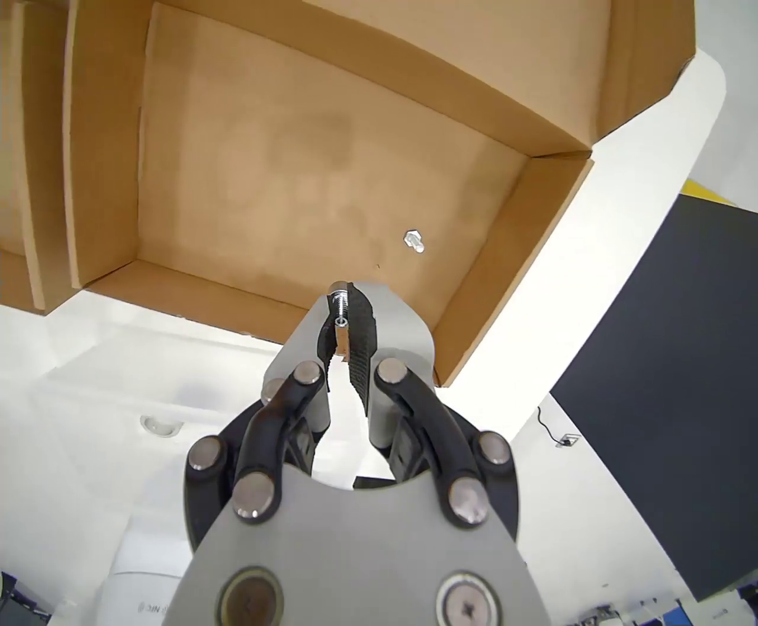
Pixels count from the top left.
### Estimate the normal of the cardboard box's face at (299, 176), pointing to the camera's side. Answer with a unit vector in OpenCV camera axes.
x=0.06, y=0.51, z=-0.86

